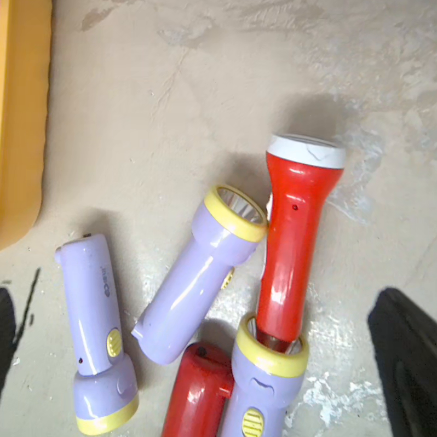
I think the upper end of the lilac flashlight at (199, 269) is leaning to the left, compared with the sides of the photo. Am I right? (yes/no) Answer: No.
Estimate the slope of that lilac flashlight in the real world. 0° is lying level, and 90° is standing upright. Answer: 10°.
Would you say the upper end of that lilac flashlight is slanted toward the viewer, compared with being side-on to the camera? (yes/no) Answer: Yes.
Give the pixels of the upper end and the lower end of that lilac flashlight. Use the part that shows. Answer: (244, 193) and (147, 357)
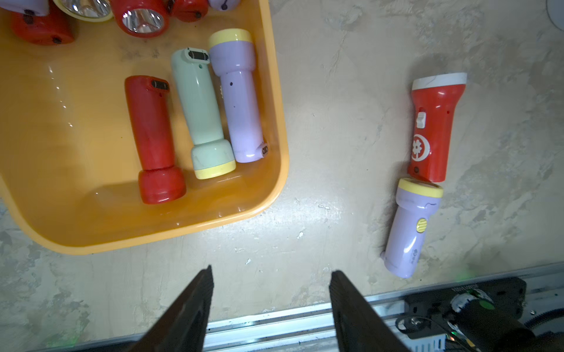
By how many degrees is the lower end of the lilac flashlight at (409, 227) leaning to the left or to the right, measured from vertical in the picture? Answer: To the left by 16°.
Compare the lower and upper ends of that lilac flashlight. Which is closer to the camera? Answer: The upper end.
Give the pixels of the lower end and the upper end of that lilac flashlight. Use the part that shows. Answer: (396, 275) and (422, 181)
